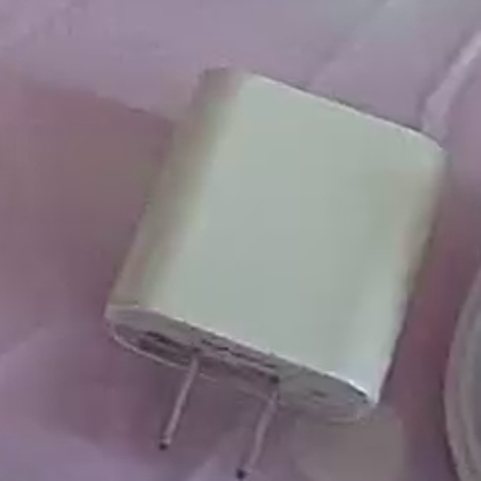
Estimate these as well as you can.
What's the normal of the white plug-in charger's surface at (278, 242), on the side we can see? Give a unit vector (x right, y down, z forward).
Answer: [0.07, -0.35, -0.93]
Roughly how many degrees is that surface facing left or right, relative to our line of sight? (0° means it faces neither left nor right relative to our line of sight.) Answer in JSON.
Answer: {"direction": "right", "degrees": 6}
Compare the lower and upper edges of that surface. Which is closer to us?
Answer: The lower edge.
